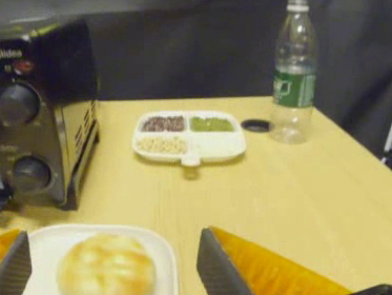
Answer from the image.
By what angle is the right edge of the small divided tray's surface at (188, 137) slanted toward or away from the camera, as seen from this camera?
Away by 1°.
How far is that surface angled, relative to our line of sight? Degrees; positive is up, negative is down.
60
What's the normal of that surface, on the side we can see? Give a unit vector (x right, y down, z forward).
[0.02, -0.85, -0.53]
